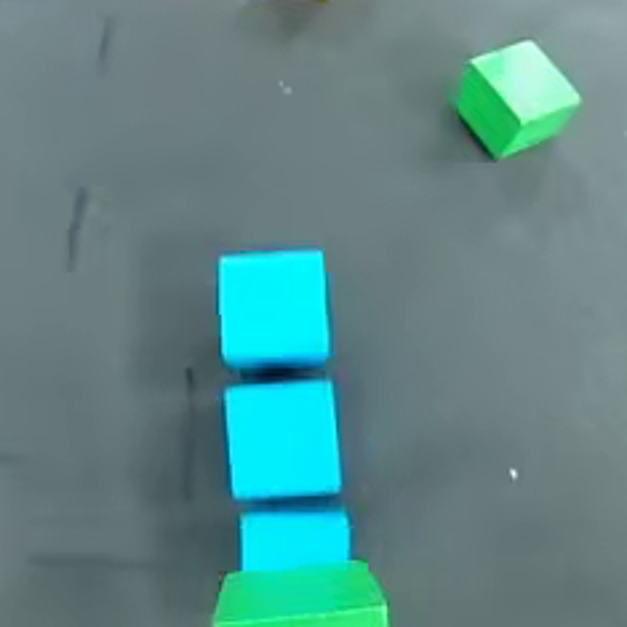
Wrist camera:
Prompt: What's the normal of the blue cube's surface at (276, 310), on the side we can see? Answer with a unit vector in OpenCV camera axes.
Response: (-0.02, -0.22, -0.98)

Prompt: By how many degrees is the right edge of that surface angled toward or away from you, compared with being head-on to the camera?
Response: Toward me by 5 degrees

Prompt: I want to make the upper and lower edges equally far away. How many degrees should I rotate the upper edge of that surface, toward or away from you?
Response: Turn it toward me by 13 degrees

